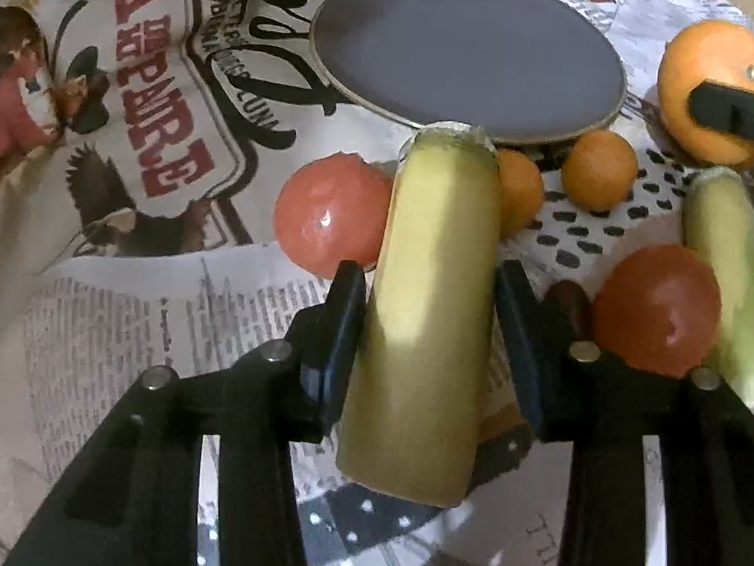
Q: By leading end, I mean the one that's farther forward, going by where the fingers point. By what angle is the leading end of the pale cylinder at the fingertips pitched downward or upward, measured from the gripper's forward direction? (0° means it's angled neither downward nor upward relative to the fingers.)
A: 38° upward
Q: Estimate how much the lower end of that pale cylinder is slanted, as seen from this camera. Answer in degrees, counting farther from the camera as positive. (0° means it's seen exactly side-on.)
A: -20
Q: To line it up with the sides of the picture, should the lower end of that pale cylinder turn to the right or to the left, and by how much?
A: turn it 10° to the right
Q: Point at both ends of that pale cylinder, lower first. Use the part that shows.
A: (x=394, y=500) and (x=457, y=125)
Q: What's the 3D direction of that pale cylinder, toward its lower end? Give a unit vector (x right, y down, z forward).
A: x=-0.21, y=0.92, z=-0.32
